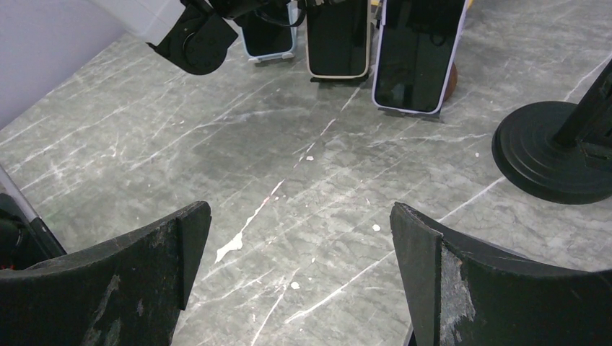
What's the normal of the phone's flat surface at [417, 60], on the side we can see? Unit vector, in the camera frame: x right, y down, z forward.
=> x=-0.31, y=0.56, z=-0.77
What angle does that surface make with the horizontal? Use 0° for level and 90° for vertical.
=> 65°
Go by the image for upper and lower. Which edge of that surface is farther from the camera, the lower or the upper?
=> lower
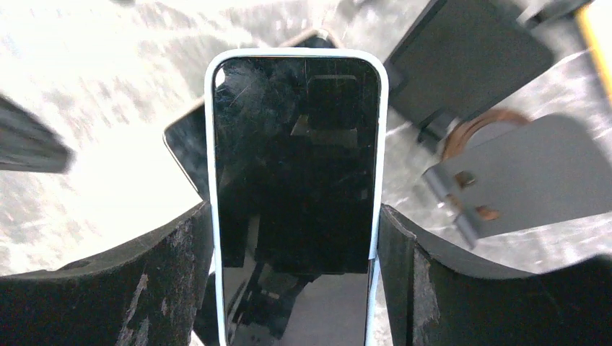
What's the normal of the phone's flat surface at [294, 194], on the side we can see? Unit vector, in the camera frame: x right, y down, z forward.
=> x=-0.04, y=0.20, z=-0.98
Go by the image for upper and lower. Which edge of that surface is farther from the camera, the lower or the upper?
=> lower
